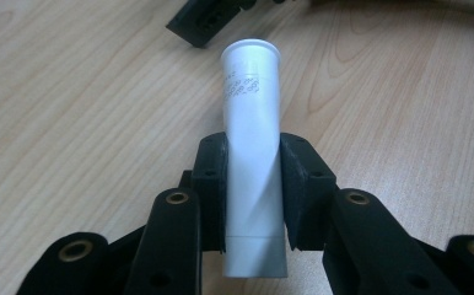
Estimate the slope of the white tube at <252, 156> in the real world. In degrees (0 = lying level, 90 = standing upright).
9°.
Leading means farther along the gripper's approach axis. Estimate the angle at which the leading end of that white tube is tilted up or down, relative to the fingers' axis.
54° up.
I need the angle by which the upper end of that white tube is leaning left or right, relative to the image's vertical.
1° left.
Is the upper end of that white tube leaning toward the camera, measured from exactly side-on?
No.
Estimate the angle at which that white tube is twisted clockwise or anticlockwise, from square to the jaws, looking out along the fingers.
0°.
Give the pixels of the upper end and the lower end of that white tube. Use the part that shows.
<249, 39> and <255, 277>
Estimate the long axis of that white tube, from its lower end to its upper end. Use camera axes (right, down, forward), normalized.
[-0.01, -0.95, 0.31]
